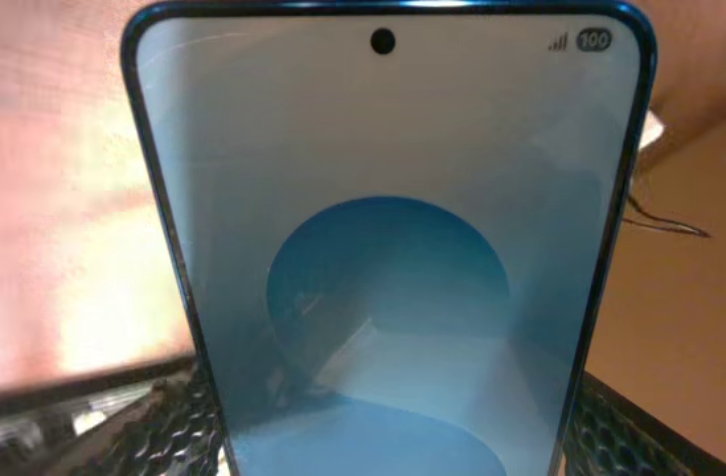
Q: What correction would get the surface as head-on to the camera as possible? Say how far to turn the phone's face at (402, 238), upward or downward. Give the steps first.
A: Normal (right, down, forward): [-0.08, 0.40, -0.91]
Result: turn it 24° up
